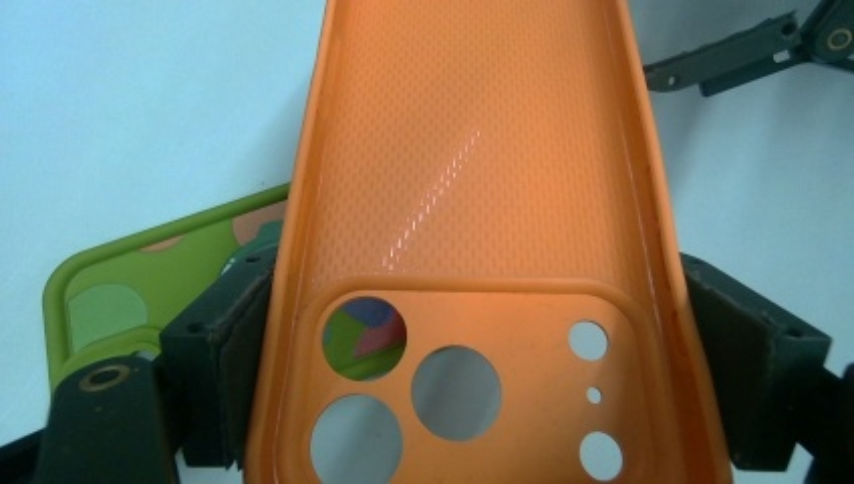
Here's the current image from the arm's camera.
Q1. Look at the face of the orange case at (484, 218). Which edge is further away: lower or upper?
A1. upper

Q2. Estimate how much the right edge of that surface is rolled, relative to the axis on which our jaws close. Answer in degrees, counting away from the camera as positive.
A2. 1

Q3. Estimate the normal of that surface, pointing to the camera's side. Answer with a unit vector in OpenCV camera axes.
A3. x=0.02, y=-0.37, z=-0.93

